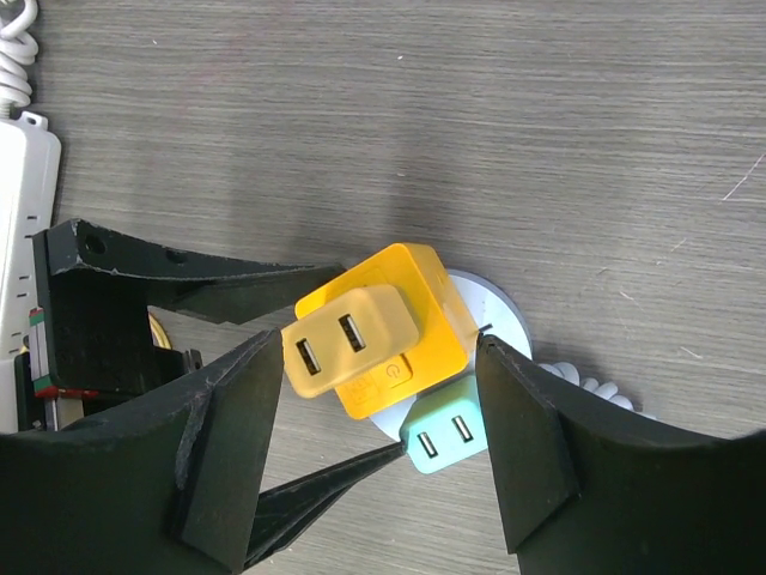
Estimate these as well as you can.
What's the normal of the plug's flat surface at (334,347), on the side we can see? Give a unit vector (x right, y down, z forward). x=-0.09, y=-0.08, z=-0.99
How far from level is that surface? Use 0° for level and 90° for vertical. 15°
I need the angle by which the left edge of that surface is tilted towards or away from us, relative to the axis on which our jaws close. 5° away
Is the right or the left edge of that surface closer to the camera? right
